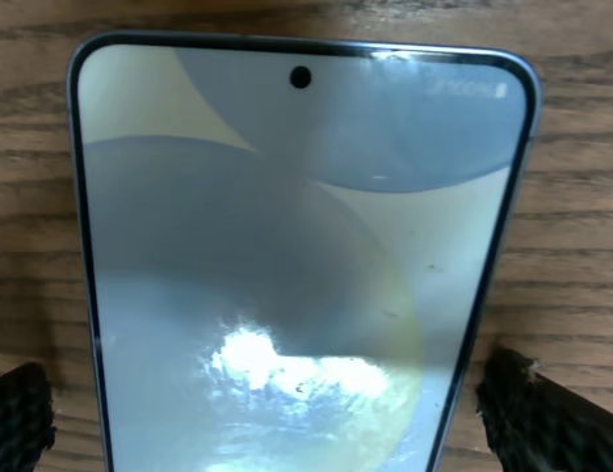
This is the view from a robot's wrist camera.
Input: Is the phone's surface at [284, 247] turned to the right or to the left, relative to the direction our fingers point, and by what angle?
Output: Left by 3 degrees
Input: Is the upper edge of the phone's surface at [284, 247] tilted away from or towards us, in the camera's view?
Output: Towards
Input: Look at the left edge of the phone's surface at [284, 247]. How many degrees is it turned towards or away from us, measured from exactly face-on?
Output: Towards by 1 degree
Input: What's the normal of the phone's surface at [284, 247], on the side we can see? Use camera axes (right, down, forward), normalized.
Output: [0.06, 0.35, -0.94]
